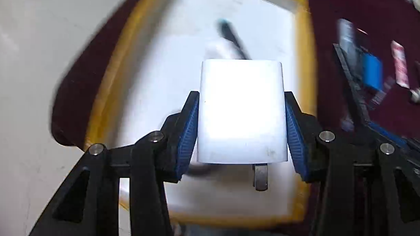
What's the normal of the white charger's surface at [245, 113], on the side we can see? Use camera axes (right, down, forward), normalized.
[-0.05, -0.15, -0.99]

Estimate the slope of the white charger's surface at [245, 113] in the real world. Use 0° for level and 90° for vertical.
15 degrees

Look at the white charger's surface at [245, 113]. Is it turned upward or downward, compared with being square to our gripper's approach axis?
Up

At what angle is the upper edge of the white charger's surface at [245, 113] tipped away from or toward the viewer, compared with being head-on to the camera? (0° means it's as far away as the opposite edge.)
10 degrees away

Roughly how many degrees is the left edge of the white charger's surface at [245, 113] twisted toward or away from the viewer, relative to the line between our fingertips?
4 degrees toward

